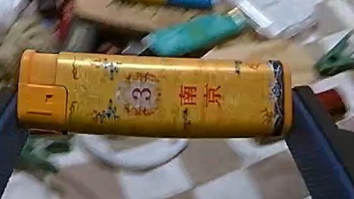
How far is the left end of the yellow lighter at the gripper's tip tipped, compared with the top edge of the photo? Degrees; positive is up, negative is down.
3
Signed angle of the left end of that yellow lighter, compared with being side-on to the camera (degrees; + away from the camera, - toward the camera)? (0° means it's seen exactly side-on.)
-3
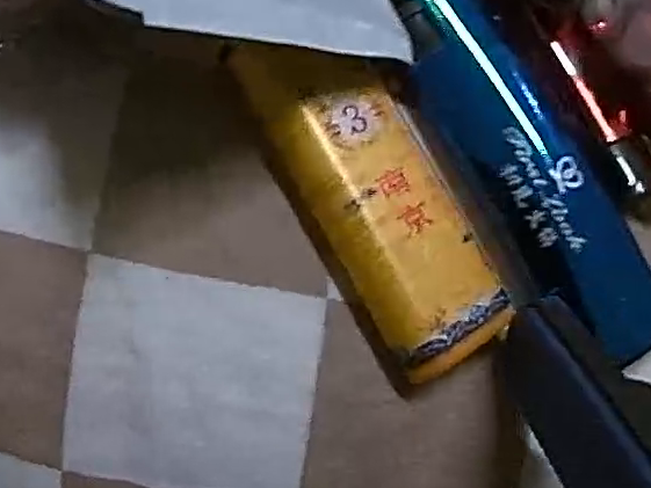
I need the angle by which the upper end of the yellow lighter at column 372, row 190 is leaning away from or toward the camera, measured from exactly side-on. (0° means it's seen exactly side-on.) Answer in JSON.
{"direction": "away", "degrees": 6}
